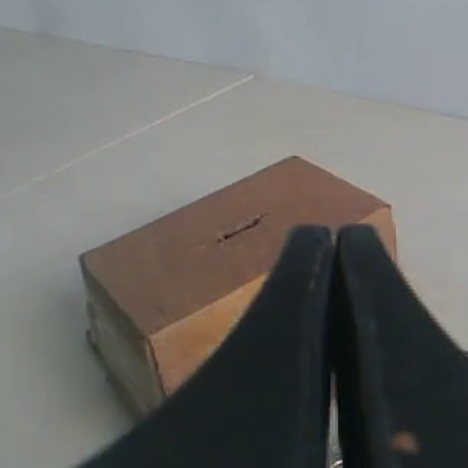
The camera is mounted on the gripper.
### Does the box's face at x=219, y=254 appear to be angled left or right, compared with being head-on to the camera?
Left.

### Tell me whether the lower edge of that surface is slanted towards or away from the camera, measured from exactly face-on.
Towards the camera.

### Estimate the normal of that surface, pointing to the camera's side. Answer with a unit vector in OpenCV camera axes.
[-0.21, -0.83, -0.51]

